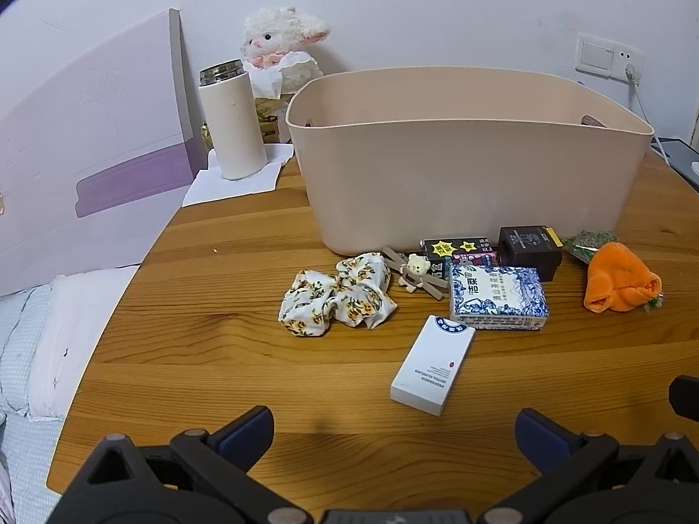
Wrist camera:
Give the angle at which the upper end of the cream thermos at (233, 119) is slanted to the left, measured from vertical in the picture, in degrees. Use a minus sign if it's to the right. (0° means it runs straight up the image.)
14
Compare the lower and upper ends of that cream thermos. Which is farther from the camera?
Lower
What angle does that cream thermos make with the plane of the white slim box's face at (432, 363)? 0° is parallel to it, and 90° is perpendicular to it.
88 degrees
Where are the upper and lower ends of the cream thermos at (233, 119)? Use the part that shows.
(221, 63) and (248, 176)
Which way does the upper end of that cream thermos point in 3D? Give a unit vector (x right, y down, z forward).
x=-0.13, y=-0.77, z=-0.63
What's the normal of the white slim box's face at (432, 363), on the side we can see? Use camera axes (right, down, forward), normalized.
x=-0.10, y=-0.77, z=-0.63
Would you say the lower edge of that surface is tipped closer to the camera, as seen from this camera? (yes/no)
Yes
